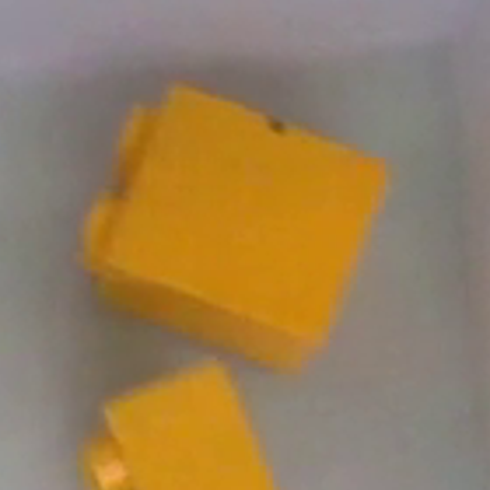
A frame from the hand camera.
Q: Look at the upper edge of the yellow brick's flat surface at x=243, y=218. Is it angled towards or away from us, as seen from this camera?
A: Away from us.
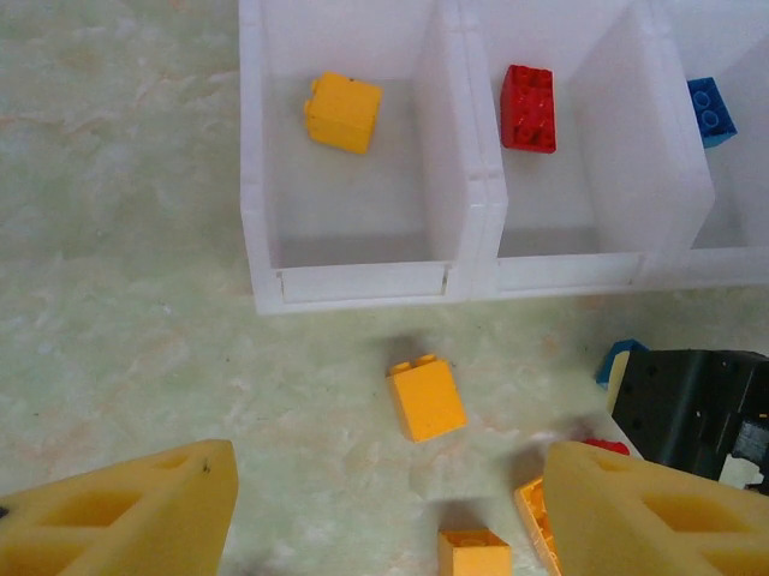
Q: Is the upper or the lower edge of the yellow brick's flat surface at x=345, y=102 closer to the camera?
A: The lower edge.
